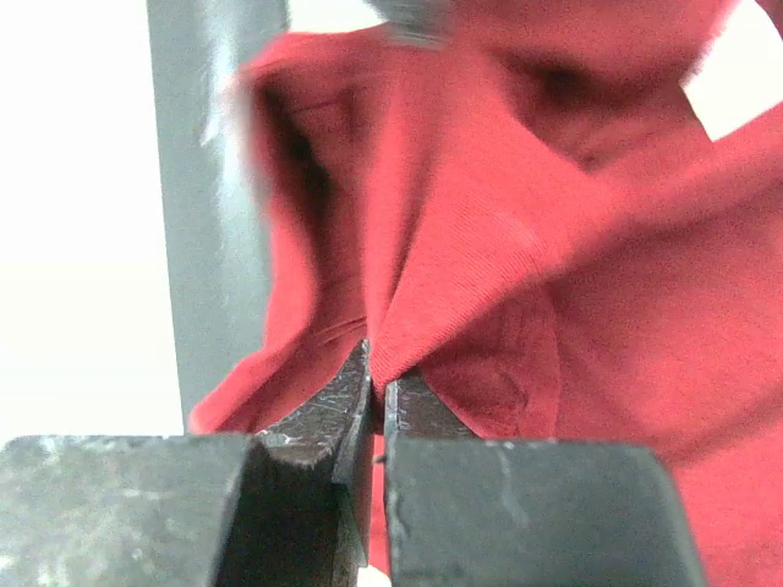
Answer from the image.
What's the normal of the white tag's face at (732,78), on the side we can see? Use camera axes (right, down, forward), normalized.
(-0.32, 0.20, -0.93)
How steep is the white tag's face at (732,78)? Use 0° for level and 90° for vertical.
11°.
